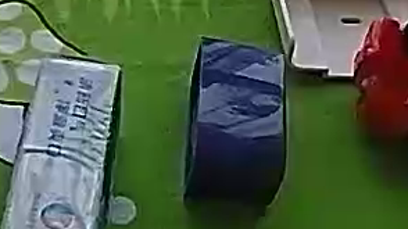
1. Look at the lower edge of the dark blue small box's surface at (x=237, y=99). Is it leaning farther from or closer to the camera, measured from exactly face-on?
closer
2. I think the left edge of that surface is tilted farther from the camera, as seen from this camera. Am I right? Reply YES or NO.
NO
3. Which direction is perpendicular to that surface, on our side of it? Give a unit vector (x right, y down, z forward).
[0.17, -0.59, -0.79]
